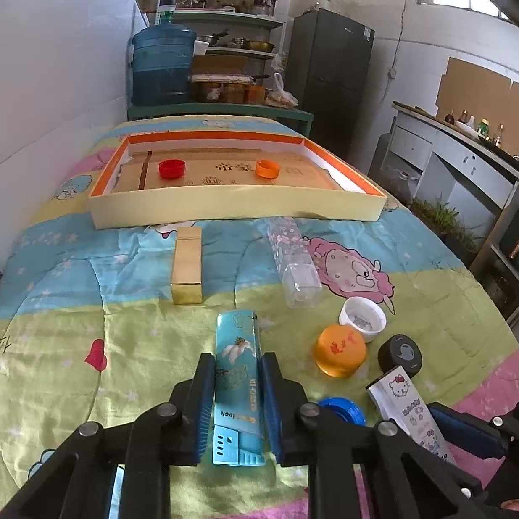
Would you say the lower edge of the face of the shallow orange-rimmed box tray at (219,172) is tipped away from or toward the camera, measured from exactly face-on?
Toward the camera.
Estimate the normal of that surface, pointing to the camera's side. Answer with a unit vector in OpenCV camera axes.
[0.15, -0.79, -0.60]
